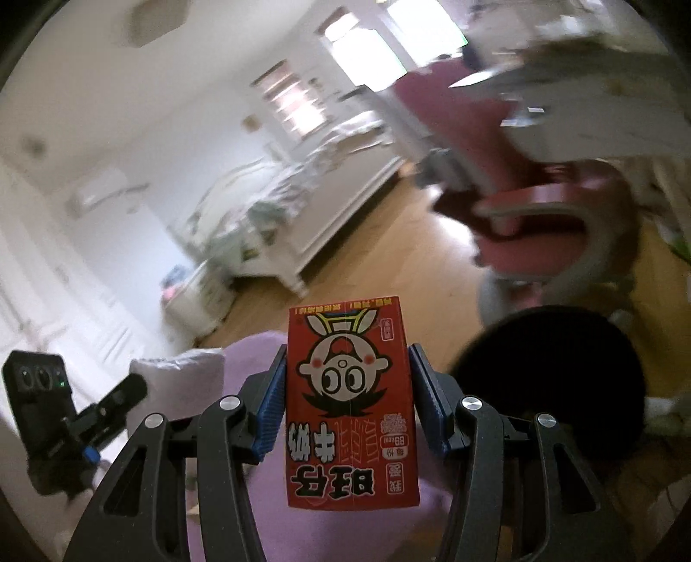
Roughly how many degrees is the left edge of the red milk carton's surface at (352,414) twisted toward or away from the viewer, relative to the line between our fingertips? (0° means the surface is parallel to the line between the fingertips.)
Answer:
10 degrees away
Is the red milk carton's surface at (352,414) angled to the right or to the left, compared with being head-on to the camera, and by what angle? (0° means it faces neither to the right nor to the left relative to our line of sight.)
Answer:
8 degrees left
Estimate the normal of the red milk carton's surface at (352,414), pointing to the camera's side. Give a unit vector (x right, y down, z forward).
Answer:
(-0.17, -0.52, -0.83)
